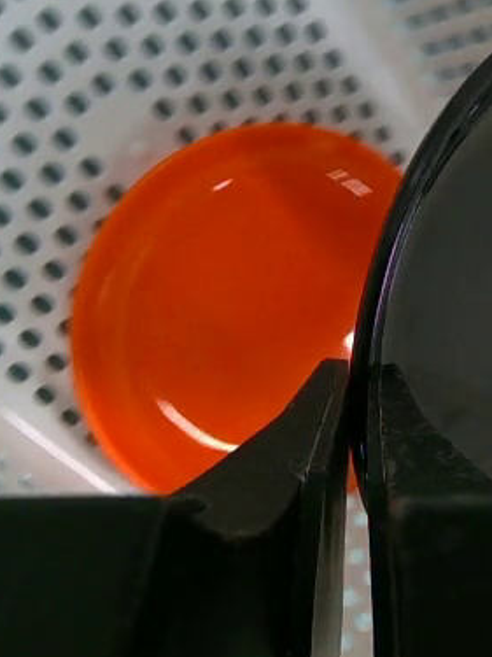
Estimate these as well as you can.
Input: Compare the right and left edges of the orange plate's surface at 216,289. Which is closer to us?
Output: the left edge
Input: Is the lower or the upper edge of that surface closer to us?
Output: the upper edge
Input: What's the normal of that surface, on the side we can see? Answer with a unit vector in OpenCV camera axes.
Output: (0.26, 0.27, -0.92)
